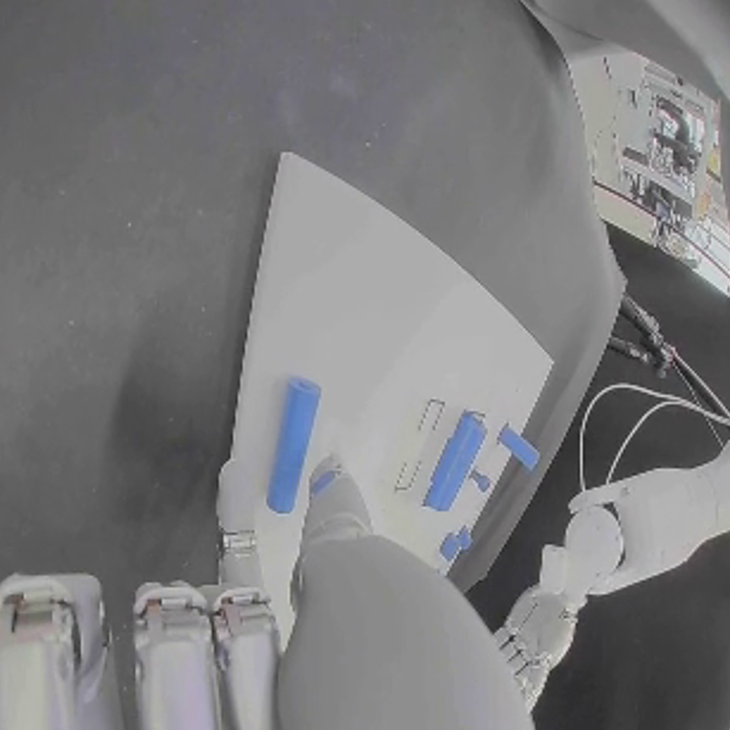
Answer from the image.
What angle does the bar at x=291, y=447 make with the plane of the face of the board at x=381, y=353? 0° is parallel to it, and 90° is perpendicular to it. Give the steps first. Ends: lower x=277, y=513; upper x=307, y=380
Axis, upper to lower (right, down, forward): (-0.34, 0.92, 0.20)
Other normal: (0.67, 0.33, -0.67)
Result: 4 degrees
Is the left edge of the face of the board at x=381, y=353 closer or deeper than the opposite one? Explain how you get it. Normal (right, down, forward): (0.67, 0.33, -0.67)
Result: Closer
